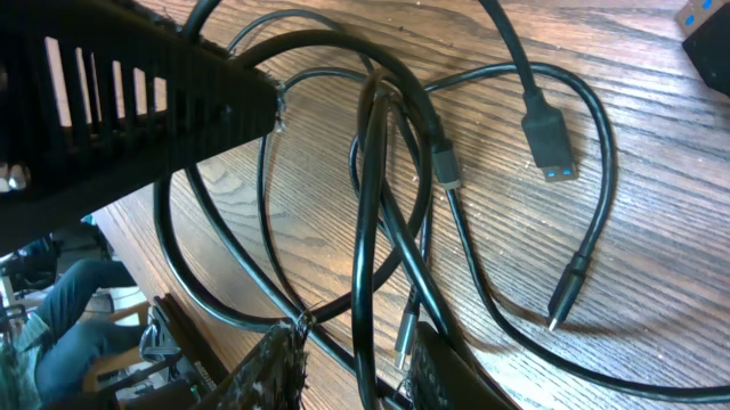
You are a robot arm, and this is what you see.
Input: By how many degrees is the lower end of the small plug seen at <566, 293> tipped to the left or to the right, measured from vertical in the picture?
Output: 24 degrees left.
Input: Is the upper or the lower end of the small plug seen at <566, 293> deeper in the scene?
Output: Lower.
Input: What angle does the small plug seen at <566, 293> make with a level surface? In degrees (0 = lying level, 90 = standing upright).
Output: 3 degrees.
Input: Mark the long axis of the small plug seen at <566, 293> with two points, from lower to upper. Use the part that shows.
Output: <549, 330> and <582, 255>
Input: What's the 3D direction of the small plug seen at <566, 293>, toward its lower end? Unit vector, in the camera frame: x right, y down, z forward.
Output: [-0.24, 0.93, 0.27]
